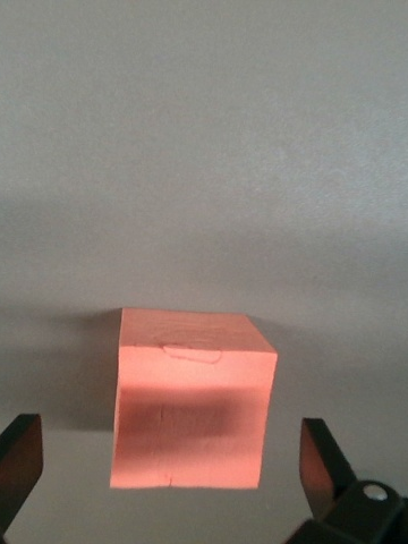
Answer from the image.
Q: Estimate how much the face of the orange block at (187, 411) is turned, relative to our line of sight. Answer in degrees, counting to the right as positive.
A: 6
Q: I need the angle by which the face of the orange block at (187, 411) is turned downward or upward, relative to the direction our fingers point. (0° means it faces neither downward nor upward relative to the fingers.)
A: Down by 4°.
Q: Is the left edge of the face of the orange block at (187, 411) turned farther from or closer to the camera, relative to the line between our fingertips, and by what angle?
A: Closer by 6°.
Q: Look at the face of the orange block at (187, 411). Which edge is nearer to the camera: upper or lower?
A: Upper.
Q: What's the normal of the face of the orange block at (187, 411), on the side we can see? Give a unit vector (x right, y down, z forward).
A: (0.12, 0.15, -0.98)
